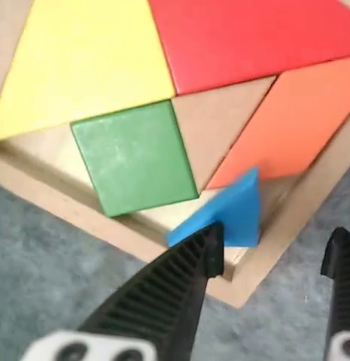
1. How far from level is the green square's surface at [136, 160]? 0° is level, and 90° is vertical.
1°
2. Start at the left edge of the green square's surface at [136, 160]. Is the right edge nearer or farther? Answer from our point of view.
Nearer
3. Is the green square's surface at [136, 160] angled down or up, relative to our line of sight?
Down
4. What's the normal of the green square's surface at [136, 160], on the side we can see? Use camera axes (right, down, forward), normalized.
x=-0.22, y=0.30, z=-0.93
